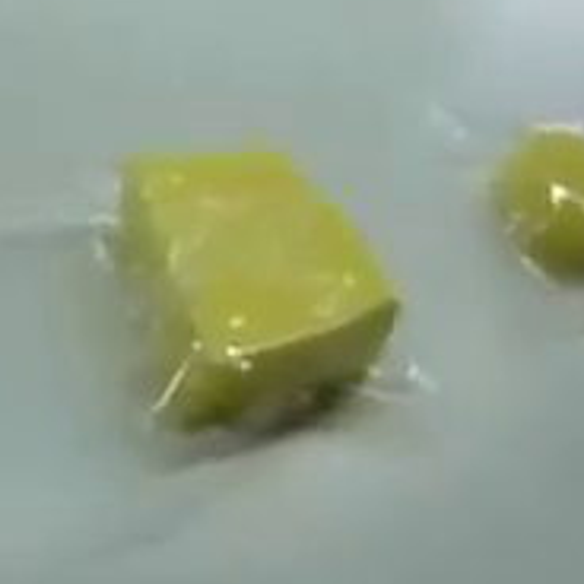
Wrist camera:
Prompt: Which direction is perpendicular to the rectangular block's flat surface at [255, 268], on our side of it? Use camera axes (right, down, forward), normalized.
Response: (0.33, -0.60, -0.73)

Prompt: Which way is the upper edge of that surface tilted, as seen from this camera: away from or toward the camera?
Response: away

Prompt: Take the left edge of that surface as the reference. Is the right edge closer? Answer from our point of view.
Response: no

